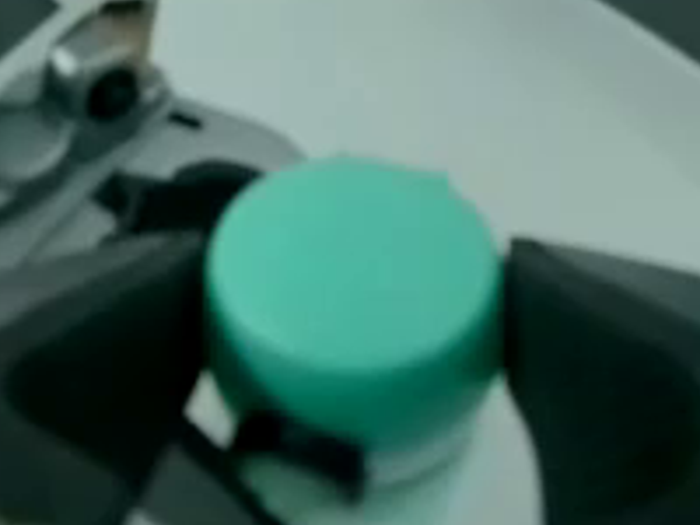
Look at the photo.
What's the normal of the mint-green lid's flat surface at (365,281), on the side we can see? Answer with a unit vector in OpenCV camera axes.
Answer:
x=0.07, y=-0.46, z=-0.89
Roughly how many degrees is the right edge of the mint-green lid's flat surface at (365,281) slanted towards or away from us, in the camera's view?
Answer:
6 degrees away.
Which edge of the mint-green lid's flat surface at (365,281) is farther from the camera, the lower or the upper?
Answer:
Upper.
